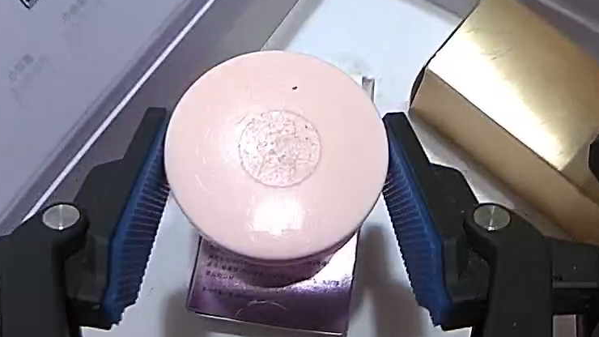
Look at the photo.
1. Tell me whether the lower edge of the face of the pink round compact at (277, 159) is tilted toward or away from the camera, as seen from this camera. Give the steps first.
Normal (right, down, forward): [0.07, -0.28, -0.96]
Result: toward the camera
